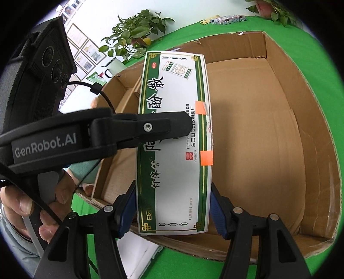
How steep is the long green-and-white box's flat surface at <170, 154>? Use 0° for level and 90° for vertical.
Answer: 39 degrees.
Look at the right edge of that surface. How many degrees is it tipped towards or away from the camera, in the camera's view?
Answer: Away by 4 degrees.
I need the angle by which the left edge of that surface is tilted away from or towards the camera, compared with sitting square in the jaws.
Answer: Towards by 4 degrees.
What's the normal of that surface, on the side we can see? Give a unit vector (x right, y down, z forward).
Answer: x=0.07, y=-0.18, z=-0.98
